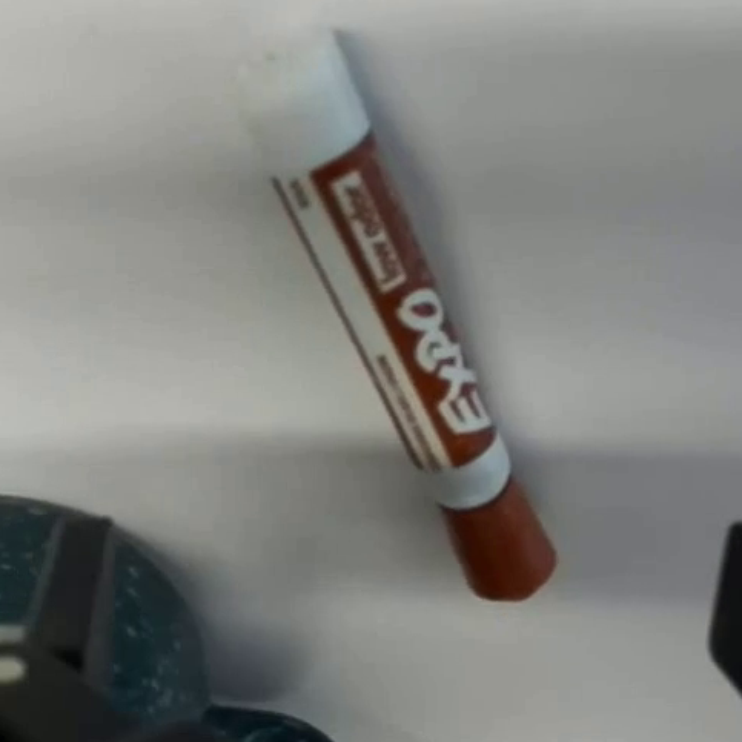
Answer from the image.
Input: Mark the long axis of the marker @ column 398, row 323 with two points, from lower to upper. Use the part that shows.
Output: column 525, row 597 and column 270, row 46
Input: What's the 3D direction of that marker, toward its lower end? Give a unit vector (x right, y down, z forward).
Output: (0.38, 0.79, 0.48)
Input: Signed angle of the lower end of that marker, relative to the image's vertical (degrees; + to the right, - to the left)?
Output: 25
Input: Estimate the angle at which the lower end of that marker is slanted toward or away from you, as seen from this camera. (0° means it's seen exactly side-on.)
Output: 29° away from me
